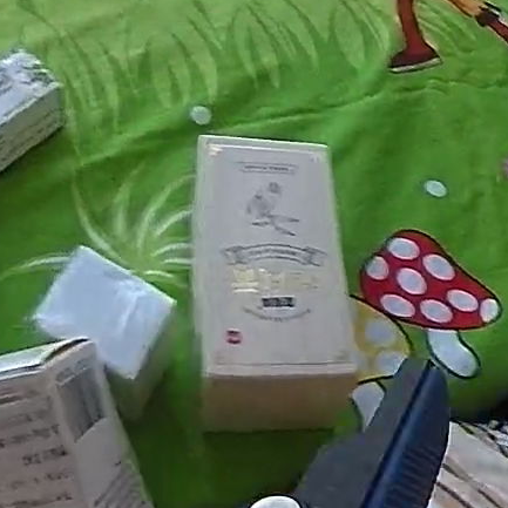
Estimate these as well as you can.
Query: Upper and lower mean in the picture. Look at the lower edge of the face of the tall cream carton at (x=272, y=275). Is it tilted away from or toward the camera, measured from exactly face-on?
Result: Toward the camera
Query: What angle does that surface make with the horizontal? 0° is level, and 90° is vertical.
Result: 1 degree
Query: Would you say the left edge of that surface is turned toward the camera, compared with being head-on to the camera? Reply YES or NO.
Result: YES
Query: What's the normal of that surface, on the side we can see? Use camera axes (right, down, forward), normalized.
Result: [0.12, -0.52, -0.85]
